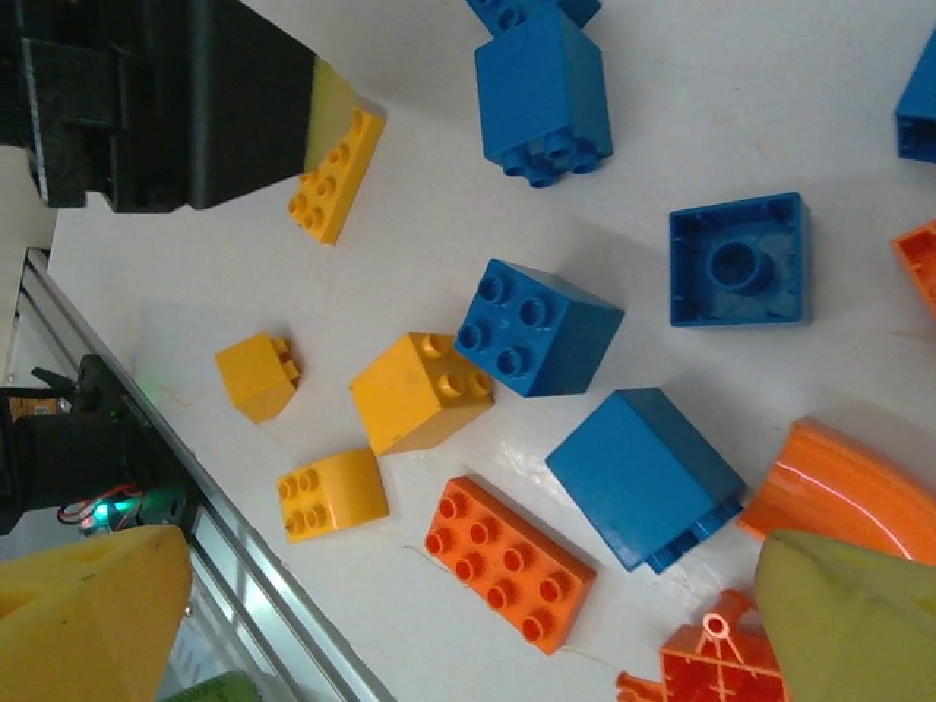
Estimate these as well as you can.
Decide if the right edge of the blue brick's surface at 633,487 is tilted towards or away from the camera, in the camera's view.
Towards.

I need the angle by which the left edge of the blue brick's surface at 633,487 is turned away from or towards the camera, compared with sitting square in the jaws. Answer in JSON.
{"direction": "away", "degrees": 37}

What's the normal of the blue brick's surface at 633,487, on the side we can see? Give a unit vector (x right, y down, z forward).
(-0.61, -0.02, -0.79)

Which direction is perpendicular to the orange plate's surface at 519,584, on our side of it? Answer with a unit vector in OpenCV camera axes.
(-0.60, -0.06, -0.80)

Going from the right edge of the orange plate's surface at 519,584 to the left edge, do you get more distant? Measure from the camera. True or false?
True.

